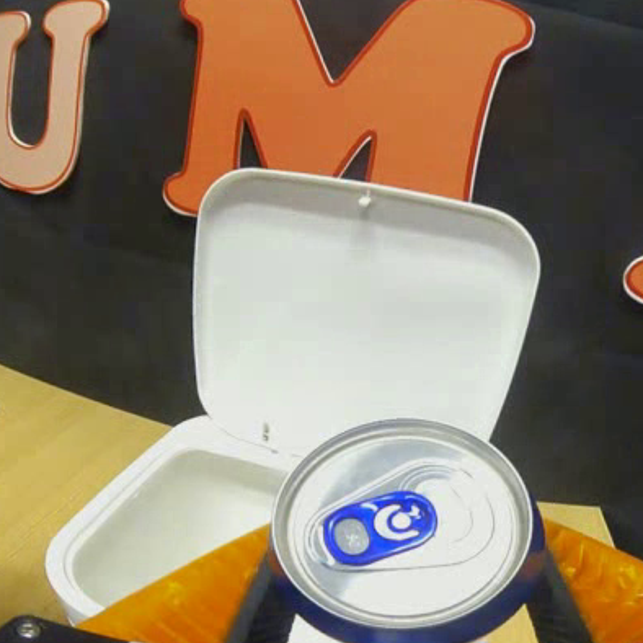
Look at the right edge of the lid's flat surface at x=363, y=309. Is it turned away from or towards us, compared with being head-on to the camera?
towards

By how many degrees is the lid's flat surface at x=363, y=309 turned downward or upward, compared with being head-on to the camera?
down by 20°

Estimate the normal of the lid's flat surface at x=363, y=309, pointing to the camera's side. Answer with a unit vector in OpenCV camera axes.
[-0.32, 0.35, -0.88]

